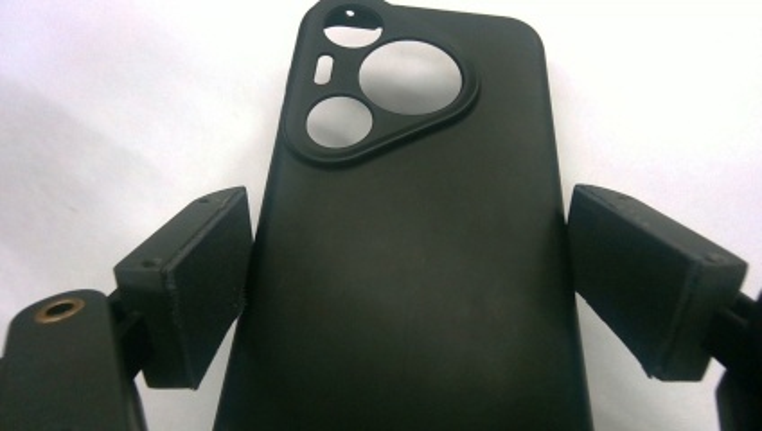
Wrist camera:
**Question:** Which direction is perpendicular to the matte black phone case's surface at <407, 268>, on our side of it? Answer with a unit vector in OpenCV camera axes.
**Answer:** x=0.01, y=-0.36, z=-0.93

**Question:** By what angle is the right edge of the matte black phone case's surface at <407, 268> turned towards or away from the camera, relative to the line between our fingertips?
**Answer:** 0 degrees

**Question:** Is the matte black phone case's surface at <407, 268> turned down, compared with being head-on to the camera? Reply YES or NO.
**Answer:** NO

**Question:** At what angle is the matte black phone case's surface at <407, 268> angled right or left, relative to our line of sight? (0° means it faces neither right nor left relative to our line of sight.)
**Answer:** 4 degrees right

